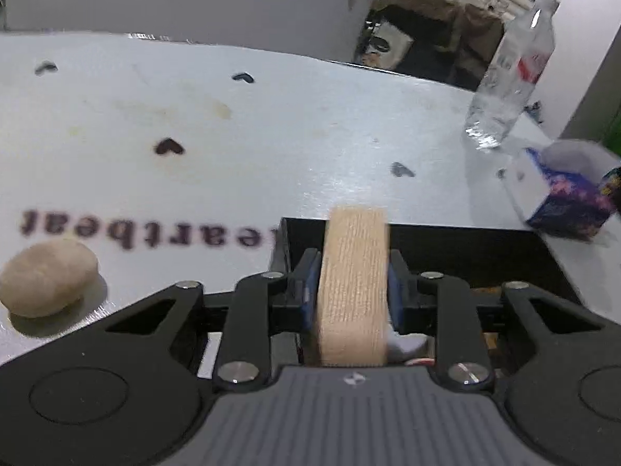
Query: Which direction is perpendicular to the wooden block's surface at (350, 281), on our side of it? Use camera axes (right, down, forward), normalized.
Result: x=-0.13, y=-0.56, z=-0.82
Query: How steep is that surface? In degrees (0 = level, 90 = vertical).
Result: 23 degrees.
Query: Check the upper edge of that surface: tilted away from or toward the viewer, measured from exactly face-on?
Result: Away from the viewer.
